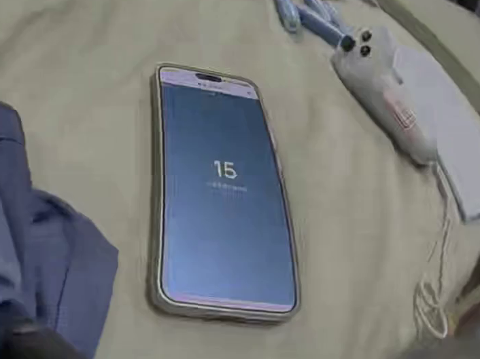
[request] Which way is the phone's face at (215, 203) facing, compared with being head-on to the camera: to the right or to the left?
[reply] to the right
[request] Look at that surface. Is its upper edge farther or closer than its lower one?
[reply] farther
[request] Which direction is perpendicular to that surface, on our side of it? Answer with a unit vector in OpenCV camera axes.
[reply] x=0.42, y=-0.58, z=-0.70
